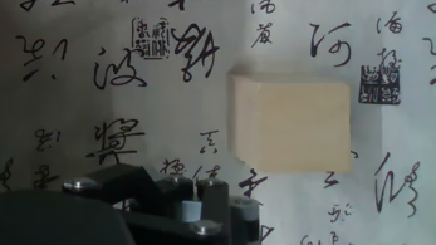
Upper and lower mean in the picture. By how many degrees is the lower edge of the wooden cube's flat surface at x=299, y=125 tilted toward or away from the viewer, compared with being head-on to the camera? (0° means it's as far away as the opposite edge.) 9° away from the viewer
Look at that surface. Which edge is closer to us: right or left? the left edge
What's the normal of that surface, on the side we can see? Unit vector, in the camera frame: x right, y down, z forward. [0.28, 0.15, -0.95]
